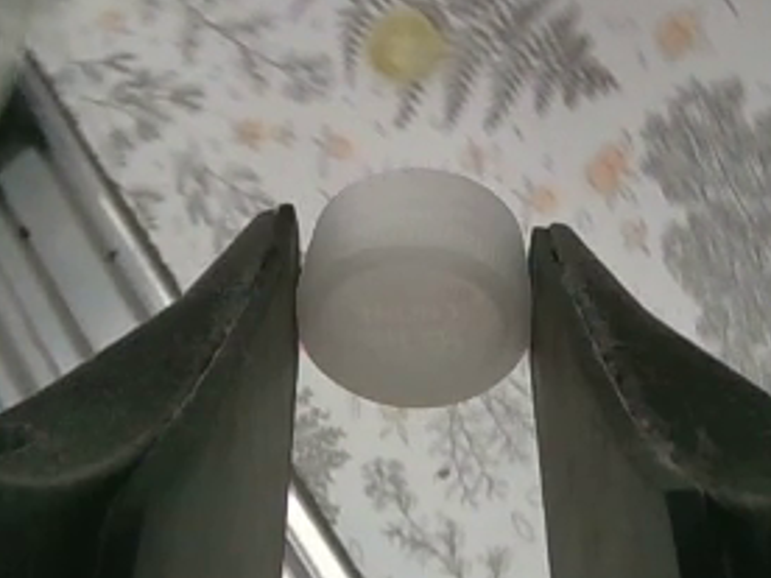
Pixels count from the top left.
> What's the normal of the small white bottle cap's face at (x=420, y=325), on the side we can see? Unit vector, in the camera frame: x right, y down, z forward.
x=-0.04, y=0.59, z=-0.80
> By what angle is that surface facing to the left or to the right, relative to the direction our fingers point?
0°
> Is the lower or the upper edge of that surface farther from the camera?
the lower edge
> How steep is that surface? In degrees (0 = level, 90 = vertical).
48°
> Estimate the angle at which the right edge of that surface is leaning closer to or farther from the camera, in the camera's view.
1° closer to the camera
